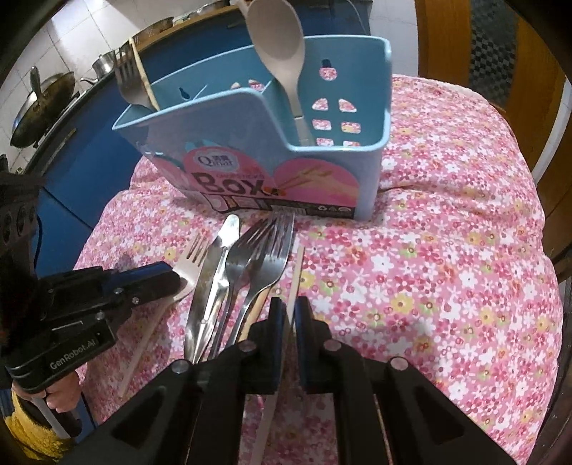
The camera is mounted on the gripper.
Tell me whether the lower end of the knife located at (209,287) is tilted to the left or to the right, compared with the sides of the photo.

Left

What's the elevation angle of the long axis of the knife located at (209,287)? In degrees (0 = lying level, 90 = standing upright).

3°

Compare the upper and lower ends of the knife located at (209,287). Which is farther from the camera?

Upper

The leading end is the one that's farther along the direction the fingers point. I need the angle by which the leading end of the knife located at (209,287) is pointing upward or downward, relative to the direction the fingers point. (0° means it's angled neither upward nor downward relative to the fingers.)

Up by 53°

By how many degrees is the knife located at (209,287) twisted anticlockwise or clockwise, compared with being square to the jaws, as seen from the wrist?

Clockwise by 13°

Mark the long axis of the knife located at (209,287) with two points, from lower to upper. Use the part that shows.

(192,362) and (232,213)

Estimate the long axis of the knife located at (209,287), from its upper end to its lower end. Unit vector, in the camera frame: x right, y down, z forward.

x=-0.18, y=0.88, z=-0.44

